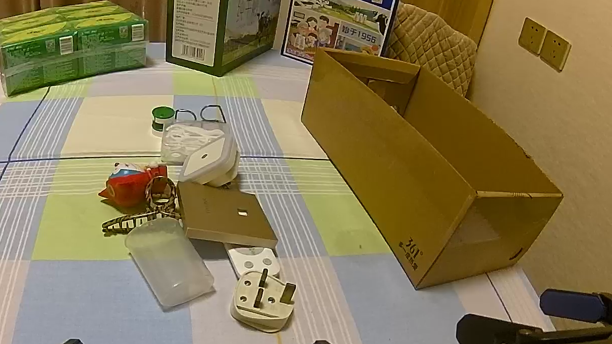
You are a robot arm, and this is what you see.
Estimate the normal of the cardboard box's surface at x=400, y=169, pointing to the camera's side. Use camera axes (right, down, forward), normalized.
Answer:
(-0.89, 0.07, -0.44)
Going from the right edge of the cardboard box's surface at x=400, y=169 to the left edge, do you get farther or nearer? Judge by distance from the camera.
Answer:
Farther.
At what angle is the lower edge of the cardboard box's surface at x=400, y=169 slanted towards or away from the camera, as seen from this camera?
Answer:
3 deg away from the camera.
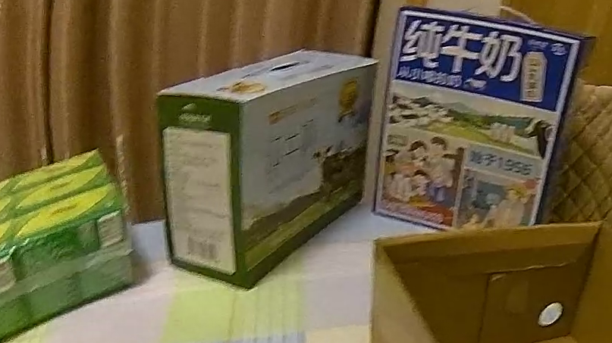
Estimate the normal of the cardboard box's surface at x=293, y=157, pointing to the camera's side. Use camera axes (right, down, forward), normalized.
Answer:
(0.83, 0.19, -0.52)
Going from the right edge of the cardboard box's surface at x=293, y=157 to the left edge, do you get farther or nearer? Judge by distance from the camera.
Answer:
Nearer.
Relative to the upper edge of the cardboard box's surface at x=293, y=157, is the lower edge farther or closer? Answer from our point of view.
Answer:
Farther.
